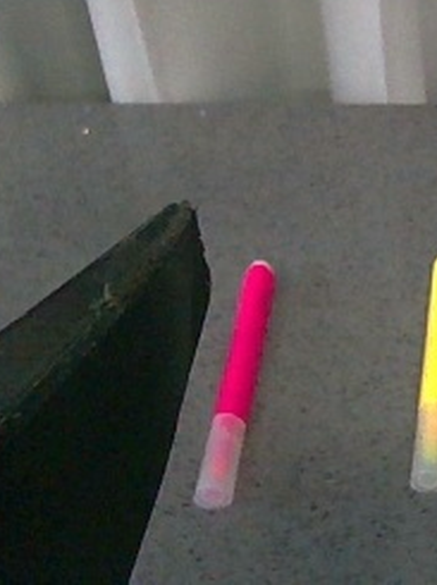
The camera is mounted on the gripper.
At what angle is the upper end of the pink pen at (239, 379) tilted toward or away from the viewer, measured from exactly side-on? Away by 37°.
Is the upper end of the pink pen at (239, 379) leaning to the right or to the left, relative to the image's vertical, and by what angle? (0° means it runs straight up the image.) Right by 13°.
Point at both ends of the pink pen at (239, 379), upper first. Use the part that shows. (265, 262) and (210, 508)
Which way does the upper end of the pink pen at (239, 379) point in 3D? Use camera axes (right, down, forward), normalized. x=0.17, y=-0.74, z=0.65
